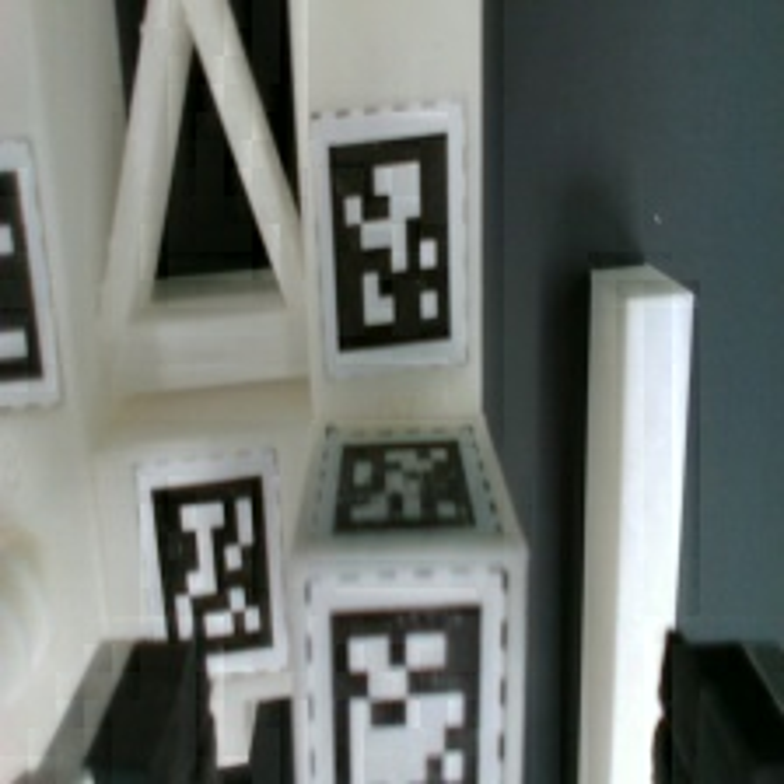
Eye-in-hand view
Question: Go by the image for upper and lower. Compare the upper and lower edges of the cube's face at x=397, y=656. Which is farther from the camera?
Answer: The lower edge.

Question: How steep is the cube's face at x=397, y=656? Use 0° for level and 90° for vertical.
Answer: 3 deg.

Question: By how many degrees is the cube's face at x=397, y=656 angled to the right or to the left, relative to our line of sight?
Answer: 0 deg.

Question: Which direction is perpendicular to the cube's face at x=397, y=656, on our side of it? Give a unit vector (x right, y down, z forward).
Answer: (0.00, 0.26, -0.97)

